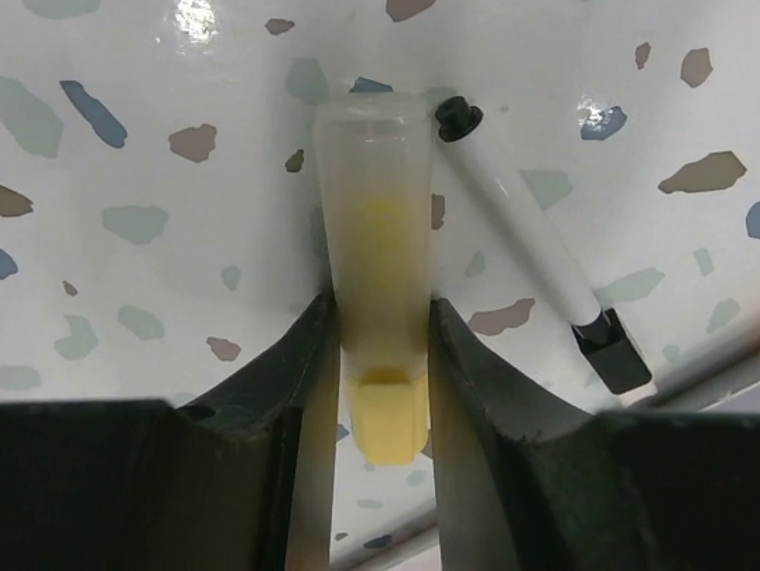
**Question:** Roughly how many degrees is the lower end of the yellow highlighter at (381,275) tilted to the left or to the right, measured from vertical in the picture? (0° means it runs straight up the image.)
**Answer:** 4° to the right.

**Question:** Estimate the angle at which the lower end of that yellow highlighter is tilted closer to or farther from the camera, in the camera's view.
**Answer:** 39° farther from the camera.

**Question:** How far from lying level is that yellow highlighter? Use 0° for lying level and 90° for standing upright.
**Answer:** 8°.

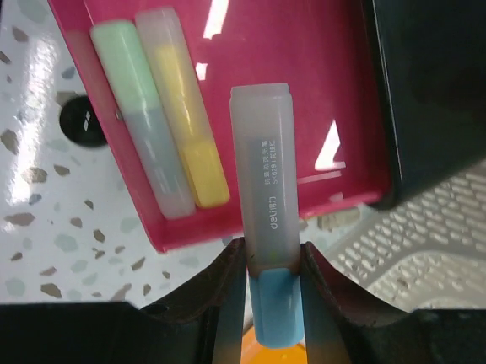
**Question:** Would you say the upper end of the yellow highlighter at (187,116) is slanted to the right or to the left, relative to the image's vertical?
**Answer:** To the left.

